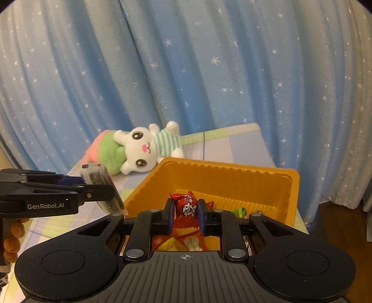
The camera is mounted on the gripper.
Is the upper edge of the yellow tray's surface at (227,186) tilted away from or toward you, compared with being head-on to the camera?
Toward

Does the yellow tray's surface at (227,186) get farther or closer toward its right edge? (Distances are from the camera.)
Closer

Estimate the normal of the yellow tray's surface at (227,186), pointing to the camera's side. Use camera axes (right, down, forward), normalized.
x=-0.56, y=0.36, z=-0.74

